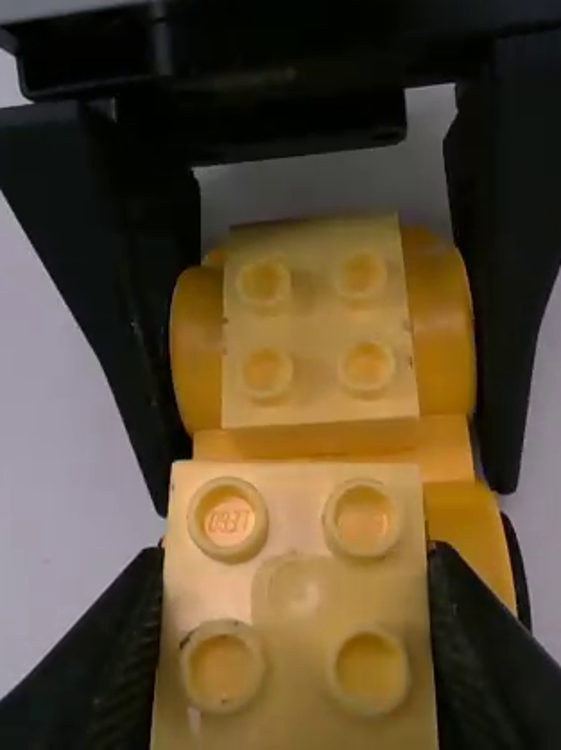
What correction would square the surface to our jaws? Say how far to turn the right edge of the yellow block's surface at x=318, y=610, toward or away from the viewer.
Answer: turn it 3° away from the viewer
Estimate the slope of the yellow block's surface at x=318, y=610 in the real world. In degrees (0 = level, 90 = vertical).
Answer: 4°
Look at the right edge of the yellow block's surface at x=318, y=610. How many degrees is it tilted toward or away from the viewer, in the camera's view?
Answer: 2° toward
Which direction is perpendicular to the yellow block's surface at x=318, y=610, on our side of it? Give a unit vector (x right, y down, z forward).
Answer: [-0.08, -0.44, -0.90]
